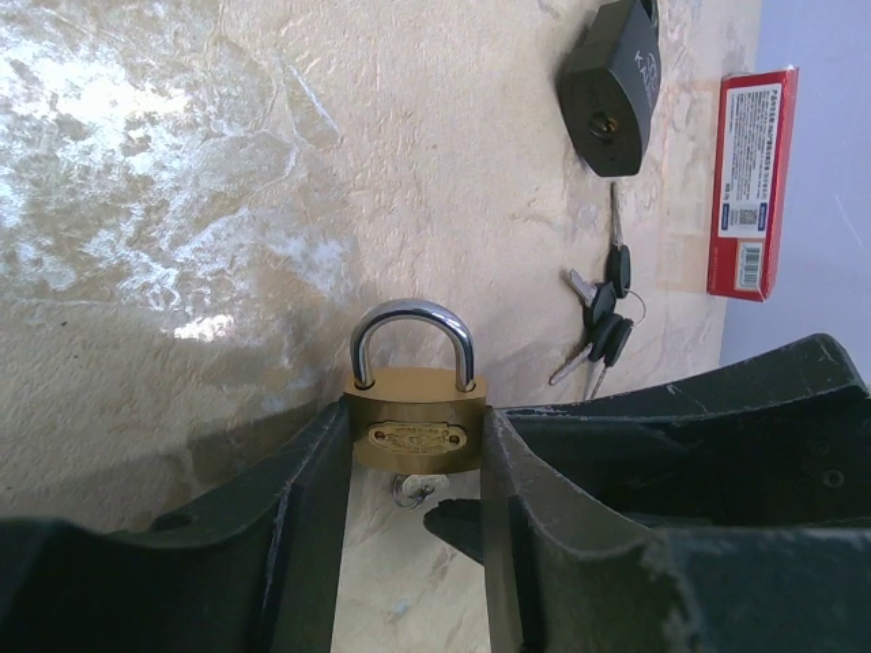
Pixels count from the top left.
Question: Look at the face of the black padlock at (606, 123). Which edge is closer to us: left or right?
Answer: the right edge

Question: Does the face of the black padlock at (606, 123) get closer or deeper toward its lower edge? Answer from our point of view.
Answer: deeper

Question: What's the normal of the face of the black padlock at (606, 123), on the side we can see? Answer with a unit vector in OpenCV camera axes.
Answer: [-0.40, 0.85, -0.36]

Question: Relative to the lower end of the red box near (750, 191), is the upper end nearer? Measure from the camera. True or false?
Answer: true

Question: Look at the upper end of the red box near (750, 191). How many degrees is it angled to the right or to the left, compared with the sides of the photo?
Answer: 5 degrees to the right

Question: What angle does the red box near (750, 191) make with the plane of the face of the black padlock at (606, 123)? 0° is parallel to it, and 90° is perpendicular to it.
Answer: 32 degrees

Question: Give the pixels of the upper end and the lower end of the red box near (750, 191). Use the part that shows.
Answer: (760, 72) and (741, 300)

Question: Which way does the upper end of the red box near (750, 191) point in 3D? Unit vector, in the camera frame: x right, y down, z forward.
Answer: [-0.17, -0.89, -0.42]

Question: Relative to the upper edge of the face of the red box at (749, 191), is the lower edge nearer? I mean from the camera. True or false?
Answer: false

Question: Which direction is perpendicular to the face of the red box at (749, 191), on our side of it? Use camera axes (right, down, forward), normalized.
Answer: [-0.53, 0.44, -0.72]

